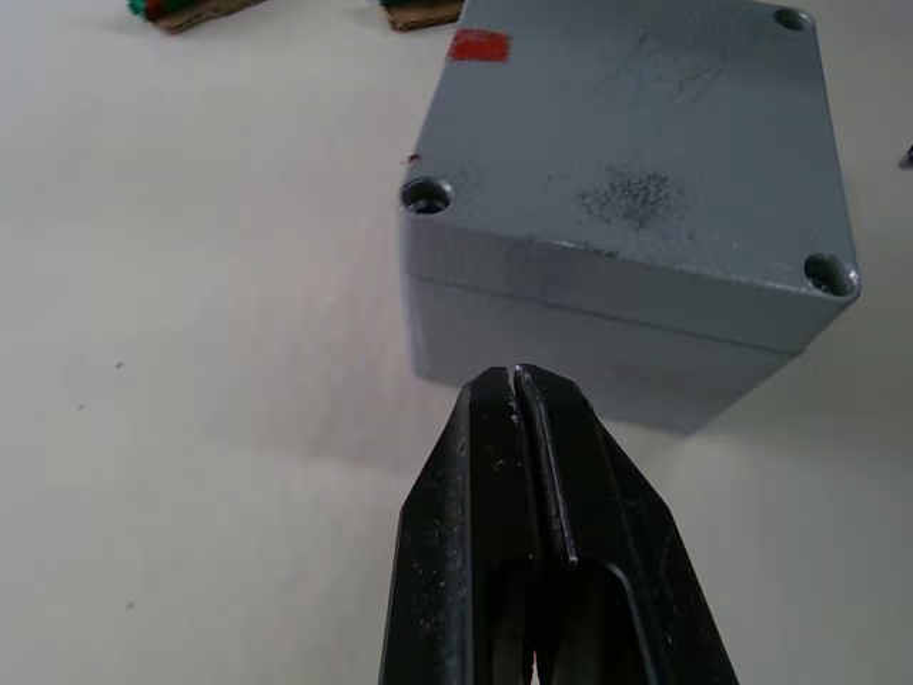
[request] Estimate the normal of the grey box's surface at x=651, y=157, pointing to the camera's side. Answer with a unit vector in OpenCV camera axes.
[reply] x=0.05, y=-0.50, z=-0.87
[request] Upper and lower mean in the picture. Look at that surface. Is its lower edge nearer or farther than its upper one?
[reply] Nearer.
